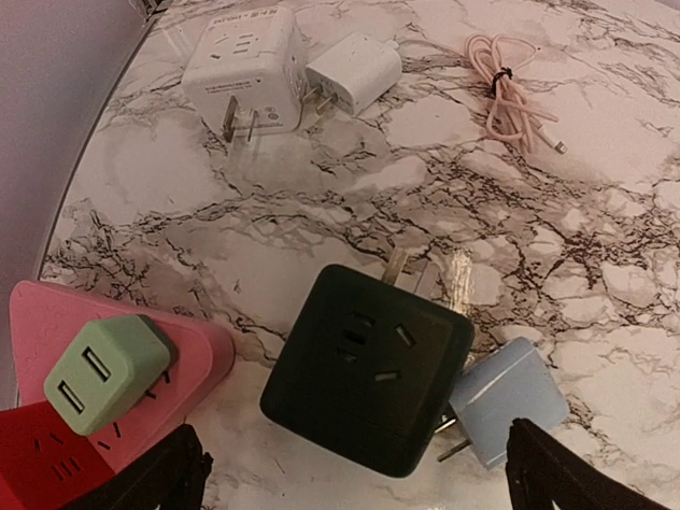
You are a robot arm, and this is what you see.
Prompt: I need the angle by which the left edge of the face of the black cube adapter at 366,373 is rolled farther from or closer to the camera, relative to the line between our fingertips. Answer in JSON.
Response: {"direction": "farther", "degrees": 6}

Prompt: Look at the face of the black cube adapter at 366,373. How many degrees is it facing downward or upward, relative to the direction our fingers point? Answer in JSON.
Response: {"direction": "up", "degrees": 40}

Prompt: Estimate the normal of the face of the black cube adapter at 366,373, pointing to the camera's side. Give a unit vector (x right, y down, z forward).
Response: [-0.15, -0.28, -0.95]

